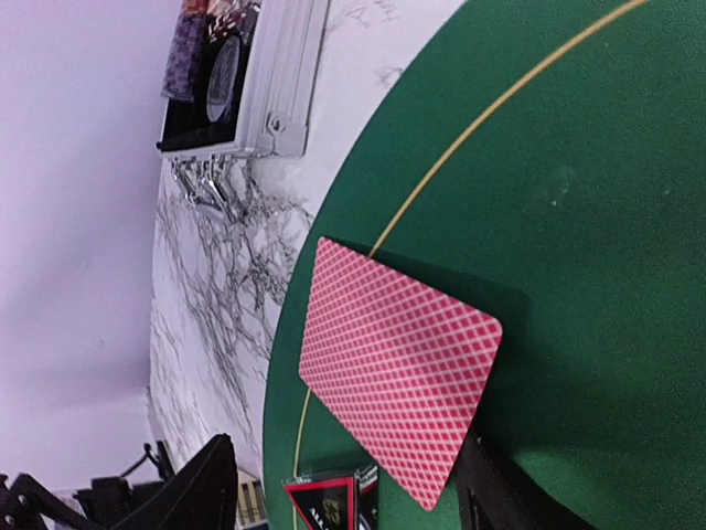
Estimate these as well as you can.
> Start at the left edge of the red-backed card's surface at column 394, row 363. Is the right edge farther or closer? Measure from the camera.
closer
